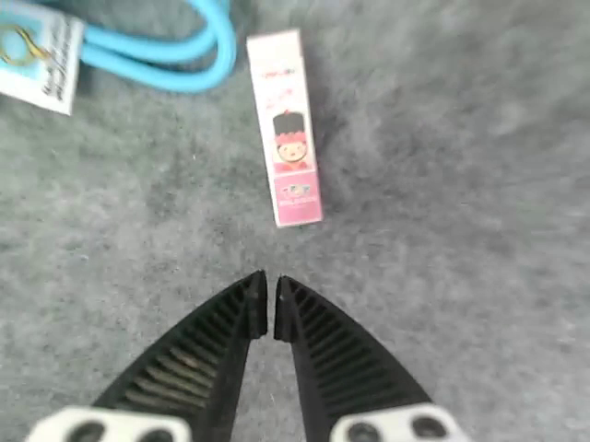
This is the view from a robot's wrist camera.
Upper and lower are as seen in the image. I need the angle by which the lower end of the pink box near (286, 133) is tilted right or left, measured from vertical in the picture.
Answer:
9 deg right
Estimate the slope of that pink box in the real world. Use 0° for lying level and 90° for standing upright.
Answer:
4 deg
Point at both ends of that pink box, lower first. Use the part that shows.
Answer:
(299, 224) and (271, 33)
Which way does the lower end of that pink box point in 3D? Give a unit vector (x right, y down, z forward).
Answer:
x=0.15, y=0.95, z=0.26
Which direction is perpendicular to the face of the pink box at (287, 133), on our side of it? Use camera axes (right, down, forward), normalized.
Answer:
x=0.04, y=0.26, z=-0.96
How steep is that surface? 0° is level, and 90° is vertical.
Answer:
4 deg
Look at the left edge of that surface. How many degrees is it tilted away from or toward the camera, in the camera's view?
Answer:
1 deg toward the camera
